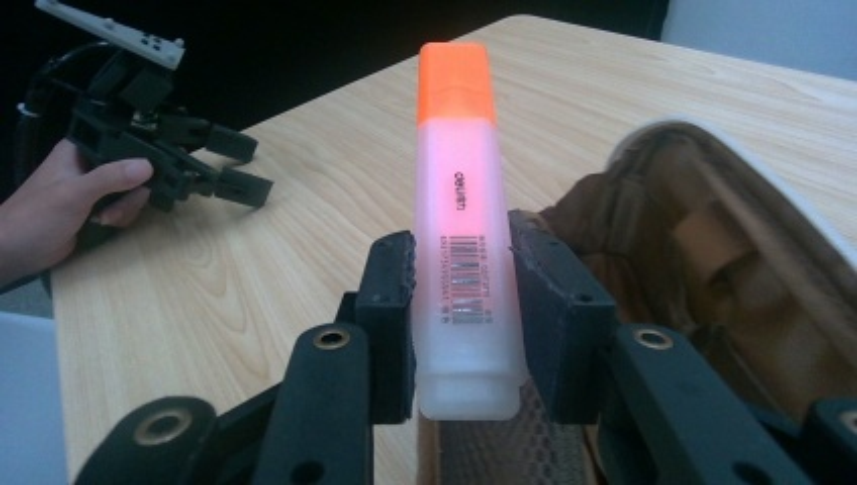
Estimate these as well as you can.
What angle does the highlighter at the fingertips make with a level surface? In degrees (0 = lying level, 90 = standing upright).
21 degrees

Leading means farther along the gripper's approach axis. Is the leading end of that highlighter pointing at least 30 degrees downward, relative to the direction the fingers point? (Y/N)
N

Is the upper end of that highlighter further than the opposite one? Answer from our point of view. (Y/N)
Y

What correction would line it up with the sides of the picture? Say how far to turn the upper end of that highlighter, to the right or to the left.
Turn it to the right by 3 degrees

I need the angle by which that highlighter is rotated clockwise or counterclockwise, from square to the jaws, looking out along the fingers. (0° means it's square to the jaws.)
Counterclockwise by 1 degree

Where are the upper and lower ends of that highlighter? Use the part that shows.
<454, 41> and <471, 420>

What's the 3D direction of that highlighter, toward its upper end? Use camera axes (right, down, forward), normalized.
(-0.01, -0.90, 0.44)

